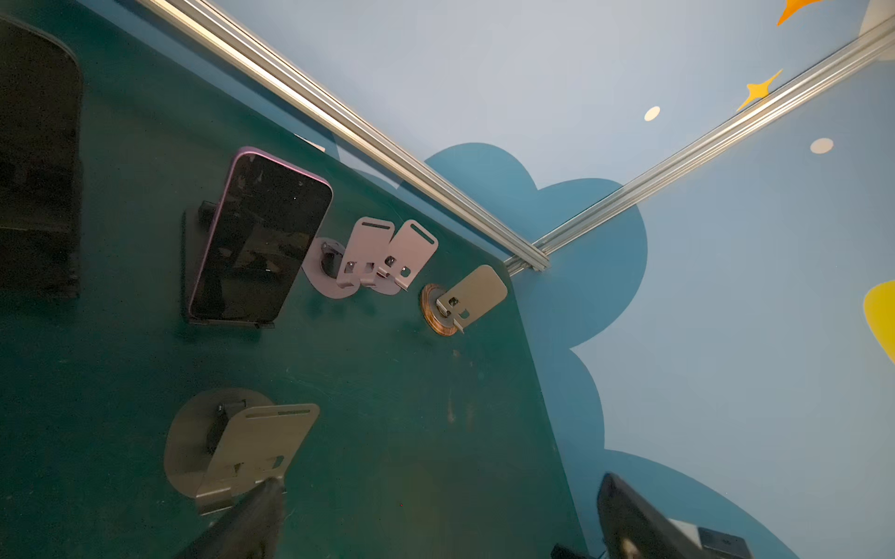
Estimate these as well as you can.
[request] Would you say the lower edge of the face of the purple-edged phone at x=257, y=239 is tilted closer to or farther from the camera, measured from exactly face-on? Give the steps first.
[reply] Normal (right, down, forward): (0.48, 0.63, -0.60)
Result: Farther.
